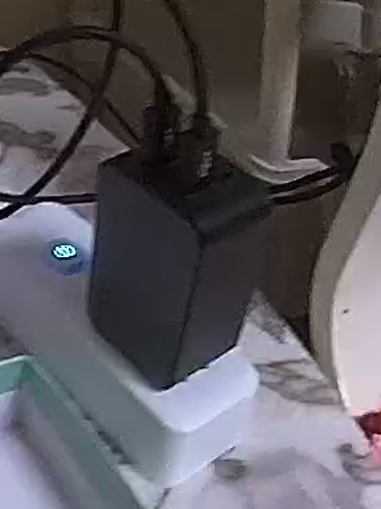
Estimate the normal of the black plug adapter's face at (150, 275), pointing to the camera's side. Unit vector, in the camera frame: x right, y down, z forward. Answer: (-0.63, 0.36, -0.69)
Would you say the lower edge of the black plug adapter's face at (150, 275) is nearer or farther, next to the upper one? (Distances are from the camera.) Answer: farther
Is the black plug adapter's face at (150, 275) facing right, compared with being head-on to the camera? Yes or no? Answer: no
